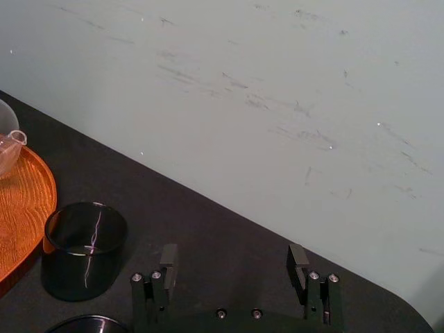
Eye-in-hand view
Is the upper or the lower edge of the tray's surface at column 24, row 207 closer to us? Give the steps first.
Normal (right, down, forward): (0.33, -0.84, -0.43)
Result: Lower.
